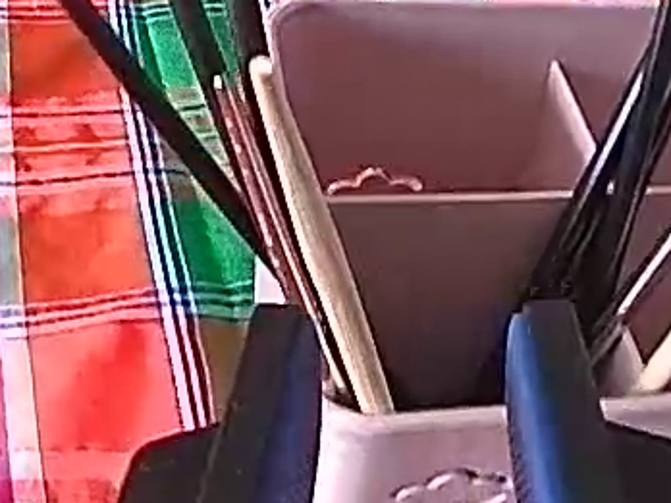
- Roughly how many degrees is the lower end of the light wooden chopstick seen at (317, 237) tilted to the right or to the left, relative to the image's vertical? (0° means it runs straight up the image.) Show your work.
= Ends: lower (382, 415); upper (254, 57)
Result: Right by 20°.
